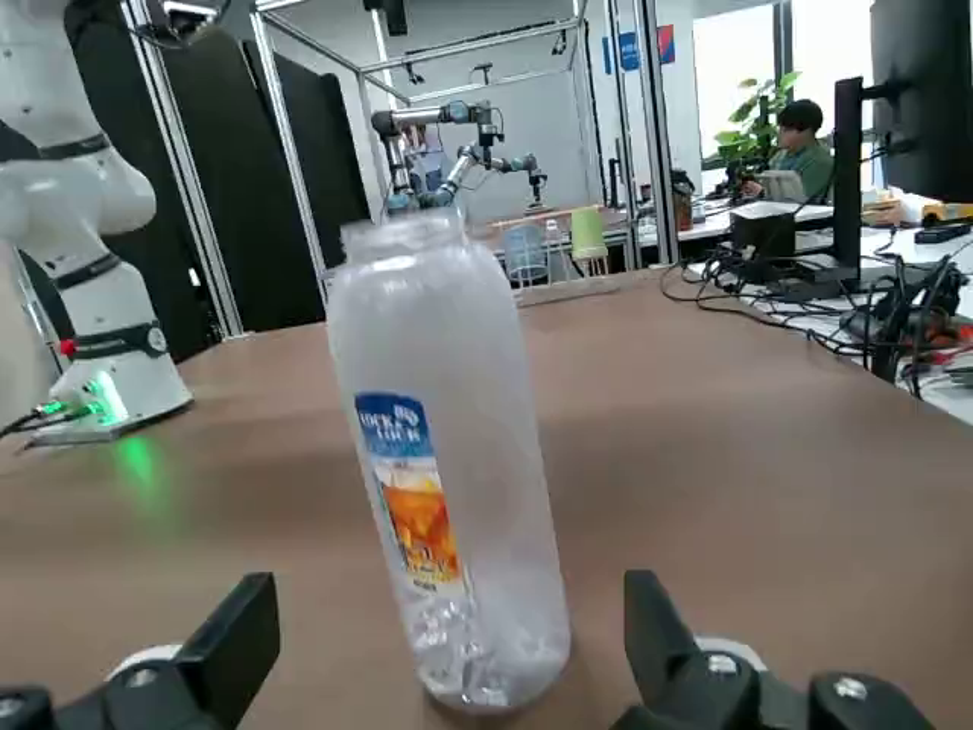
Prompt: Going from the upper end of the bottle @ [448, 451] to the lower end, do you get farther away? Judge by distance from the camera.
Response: yes

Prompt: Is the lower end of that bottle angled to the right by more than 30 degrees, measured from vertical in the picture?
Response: no

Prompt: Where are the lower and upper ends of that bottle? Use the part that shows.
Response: [512, 708] and [390, 217]

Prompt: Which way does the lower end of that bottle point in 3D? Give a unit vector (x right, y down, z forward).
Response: [0.21, 0.94, 0.26]

